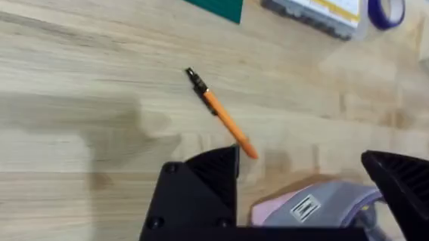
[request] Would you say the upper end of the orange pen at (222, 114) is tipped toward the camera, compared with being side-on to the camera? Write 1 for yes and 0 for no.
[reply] 1
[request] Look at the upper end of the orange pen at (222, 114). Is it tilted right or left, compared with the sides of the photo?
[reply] left
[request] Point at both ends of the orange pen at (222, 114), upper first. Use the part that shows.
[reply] (185, 69) and (257, 158)
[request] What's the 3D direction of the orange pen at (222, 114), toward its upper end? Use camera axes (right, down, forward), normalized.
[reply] [-0.61, -0.73, -0.31]
